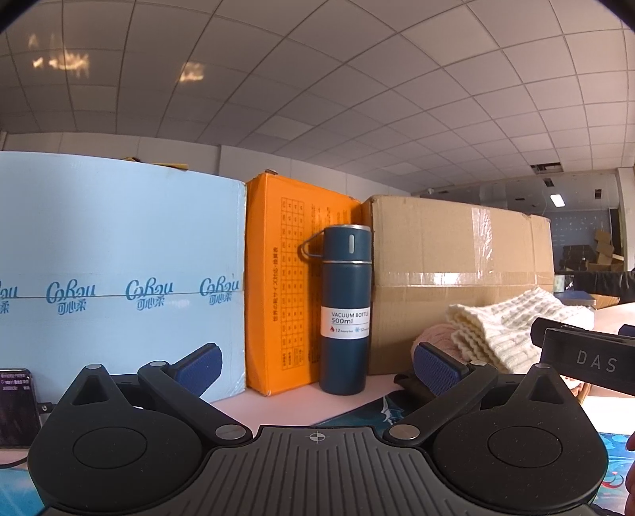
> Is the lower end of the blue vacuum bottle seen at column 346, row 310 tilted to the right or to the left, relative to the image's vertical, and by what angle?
0 deg
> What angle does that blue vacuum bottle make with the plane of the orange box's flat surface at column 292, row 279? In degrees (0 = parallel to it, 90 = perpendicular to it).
0 deg
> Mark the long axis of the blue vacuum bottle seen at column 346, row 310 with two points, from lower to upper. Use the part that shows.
column 345, row 395 and column 345, row 224
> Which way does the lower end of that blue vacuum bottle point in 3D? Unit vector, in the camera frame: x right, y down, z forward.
(0.01, 1.00, -0.05)
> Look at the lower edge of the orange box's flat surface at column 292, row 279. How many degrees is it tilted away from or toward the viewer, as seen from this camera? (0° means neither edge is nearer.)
0 deg
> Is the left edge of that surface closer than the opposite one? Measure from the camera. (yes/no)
Yes
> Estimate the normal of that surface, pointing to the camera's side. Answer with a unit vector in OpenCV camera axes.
(0.70, -0.05, -0.71)
